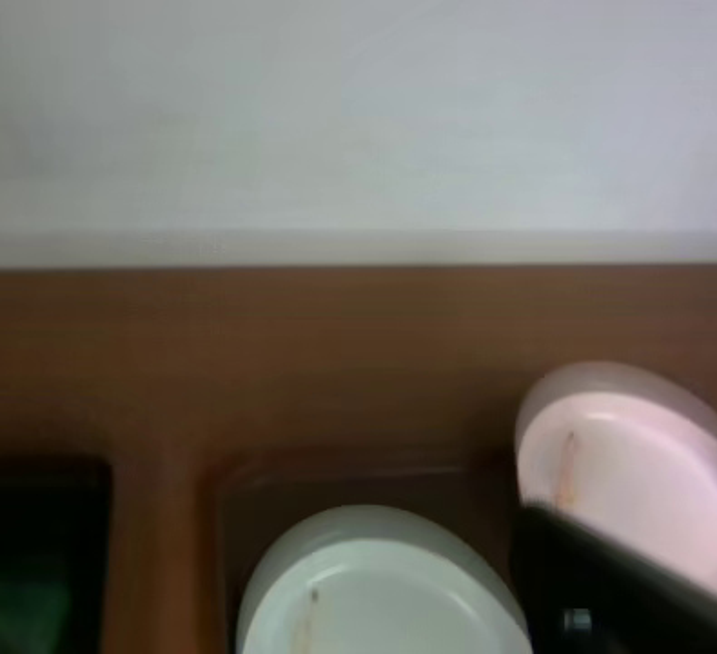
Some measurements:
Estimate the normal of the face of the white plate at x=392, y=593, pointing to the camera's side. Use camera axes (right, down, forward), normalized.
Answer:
x=0.19, y=-0.65, z=-0.73
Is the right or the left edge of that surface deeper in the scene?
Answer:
The right edge.
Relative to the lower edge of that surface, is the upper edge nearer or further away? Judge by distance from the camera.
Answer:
Further away.
